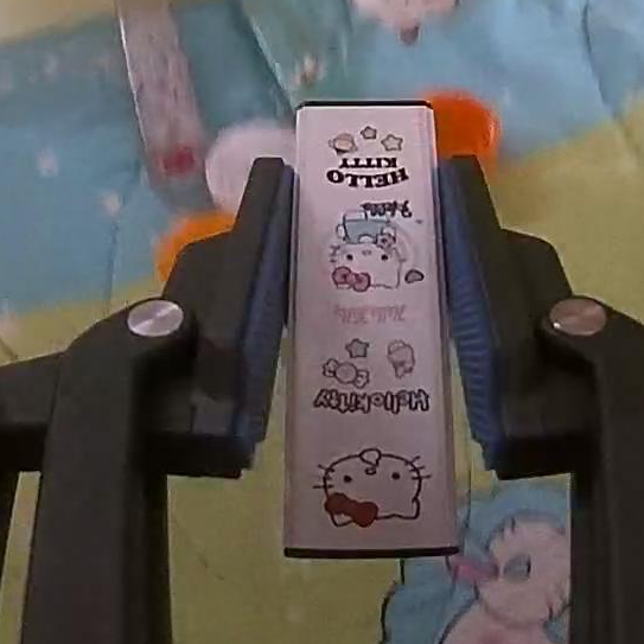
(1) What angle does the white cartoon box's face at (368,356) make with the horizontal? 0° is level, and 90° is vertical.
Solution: 8°
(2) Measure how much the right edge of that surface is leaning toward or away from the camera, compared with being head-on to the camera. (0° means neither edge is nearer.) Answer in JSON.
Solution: {"direction": "none", "degrees": 0}
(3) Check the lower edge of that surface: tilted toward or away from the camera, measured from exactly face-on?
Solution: toward
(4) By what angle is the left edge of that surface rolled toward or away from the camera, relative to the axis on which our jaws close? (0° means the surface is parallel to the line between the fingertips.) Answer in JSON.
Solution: {"direction": "away", "degrees": 1}
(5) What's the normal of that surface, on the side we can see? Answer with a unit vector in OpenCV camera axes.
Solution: (-0.06, -0.26, -0.96)
